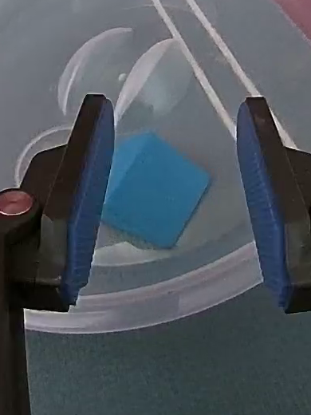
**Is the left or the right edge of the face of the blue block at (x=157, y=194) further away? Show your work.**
Normal (right, down, forward): [0.20, 0.05, -0.98]
Result: The right edge

